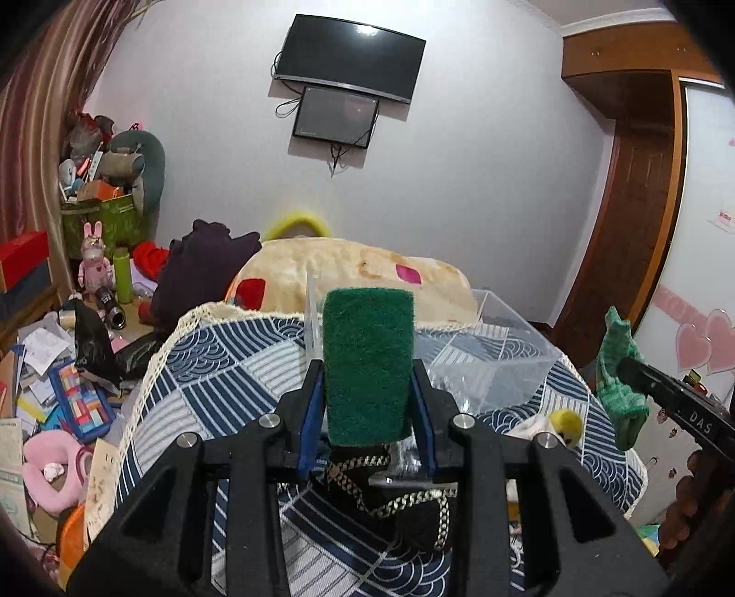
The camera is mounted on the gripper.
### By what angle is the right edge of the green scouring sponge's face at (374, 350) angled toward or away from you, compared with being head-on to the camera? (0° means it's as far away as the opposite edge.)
5 degrees away from me

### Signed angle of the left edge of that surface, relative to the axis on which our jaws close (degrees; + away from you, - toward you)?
-3

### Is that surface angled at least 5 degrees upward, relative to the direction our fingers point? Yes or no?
yes

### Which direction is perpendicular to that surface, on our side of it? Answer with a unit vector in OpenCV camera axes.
[0.07, -0.12, -0.99]

